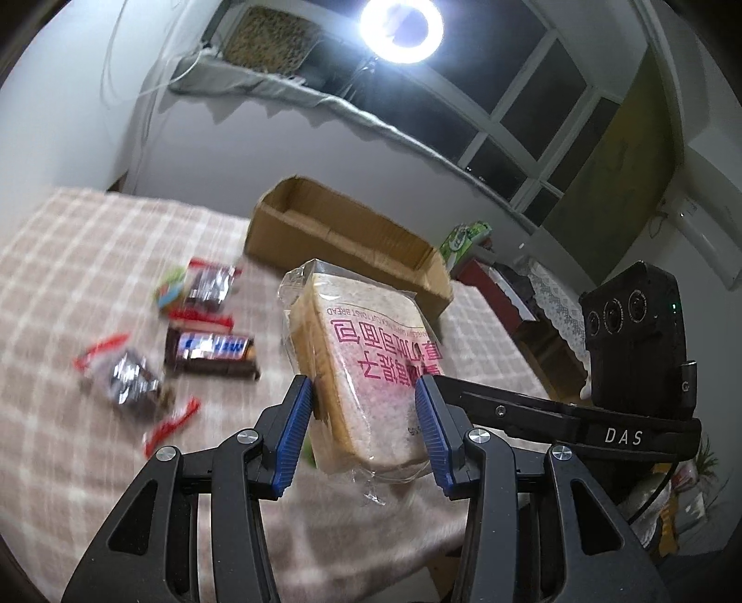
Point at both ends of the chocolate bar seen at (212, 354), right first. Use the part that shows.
(260, 357) and (164, 350)
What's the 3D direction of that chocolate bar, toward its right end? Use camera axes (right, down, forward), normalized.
[0.83, 0.12, 0.55]
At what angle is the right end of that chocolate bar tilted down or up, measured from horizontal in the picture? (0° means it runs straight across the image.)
Down by 4 degrees.
